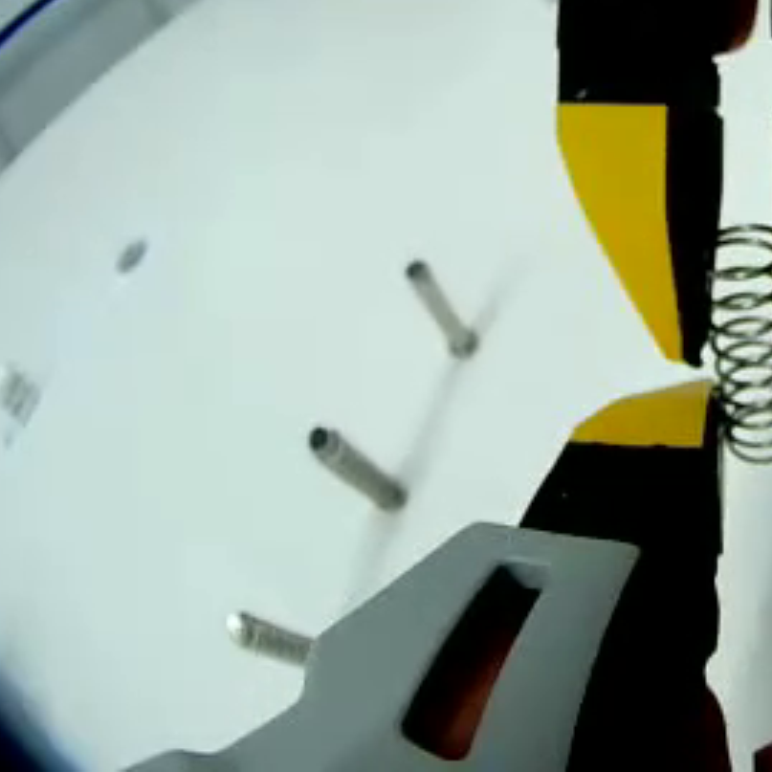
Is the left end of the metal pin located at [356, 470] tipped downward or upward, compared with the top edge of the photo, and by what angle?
Upward by 37°
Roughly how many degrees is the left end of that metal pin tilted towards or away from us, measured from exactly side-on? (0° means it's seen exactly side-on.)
Towards us by 51°
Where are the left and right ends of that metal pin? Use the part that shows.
[311, 433] and [403, 504]
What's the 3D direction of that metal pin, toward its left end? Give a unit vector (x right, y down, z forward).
x=-0.46, y=-0.49, z=-0.74
